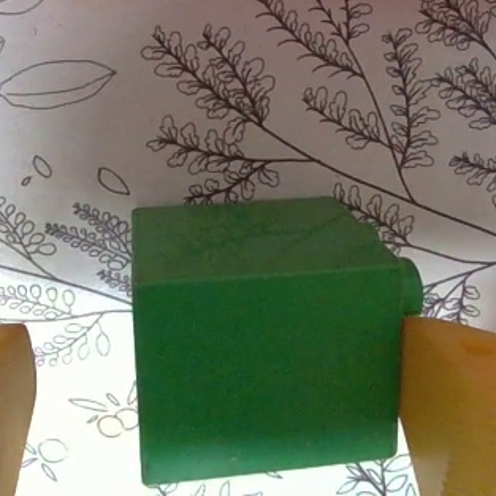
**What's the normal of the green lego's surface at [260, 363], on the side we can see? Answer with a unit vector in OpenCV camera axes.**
x=0.13, y=0.34, z=-0.93

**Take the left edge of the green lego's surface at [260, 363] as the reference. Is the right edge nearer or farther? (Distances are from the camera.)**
Farther.

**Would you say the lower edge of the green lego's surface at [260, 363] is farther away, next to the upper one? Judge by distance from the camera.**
Yes.

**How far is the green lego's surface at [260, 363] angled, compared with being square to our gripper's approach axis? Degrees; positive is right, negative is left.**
4

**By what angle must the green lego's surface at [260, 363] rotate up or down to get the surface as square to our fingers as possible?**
Turn it 17 degrees down.

